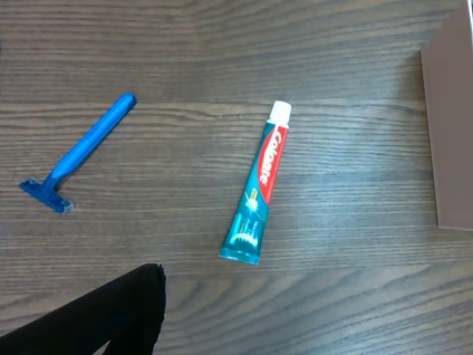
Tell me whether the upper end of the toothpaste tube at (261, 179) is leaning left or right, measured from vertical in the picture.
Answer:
right
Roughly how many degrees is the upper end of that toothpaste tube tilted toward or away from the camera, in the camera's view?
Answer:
toward by 1°
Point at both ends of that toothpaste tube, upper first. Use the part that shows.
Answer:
(284, 102) and (238, 261)
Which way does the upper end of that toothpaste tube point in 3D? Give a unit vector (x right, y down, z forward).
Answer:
x=0.27, y=-0.96, z=-0.02
